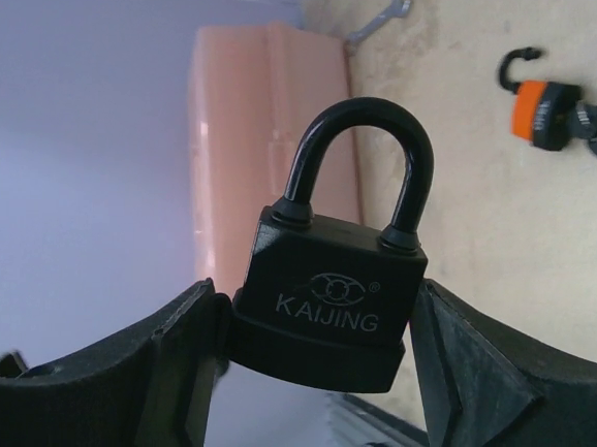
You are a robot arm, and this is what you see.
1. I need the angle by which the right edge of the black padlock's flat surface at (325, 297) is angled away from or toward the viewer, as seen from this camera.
0 degrees
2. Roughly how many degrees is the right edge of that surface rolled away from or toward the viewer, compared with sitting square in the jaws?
0 degrees
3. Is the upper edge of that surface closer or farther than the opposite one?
closer
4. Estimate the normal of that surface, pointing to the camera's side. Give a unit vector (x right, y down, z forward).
x=-0.05, y=0.14, z=-0.99
